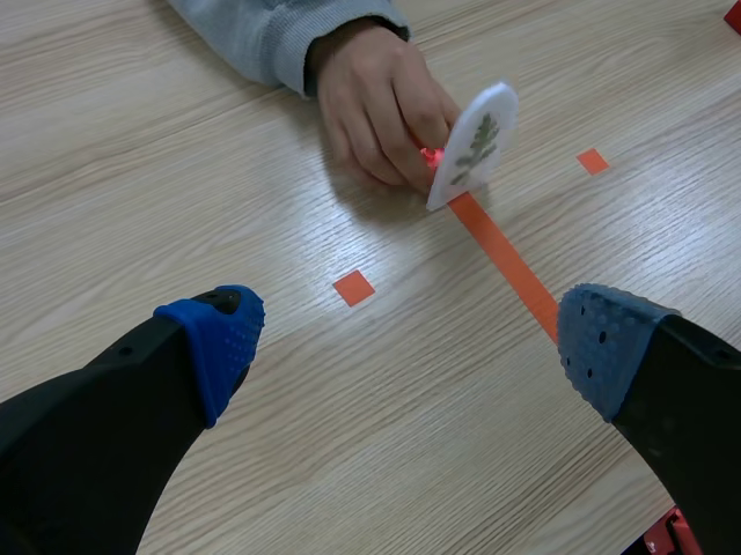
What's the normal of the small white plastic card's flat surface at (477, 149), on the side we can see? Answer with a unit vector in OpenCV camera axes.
(0.54, 0.76, -0.35)
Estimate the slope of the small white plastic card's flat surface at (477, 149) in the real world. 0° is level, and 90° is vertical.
86°
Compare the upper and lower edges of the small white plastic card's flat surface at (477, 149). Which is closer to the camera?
The upper edge
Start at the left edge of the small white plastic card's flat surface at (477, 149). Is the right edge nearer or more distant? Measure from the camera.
More distant
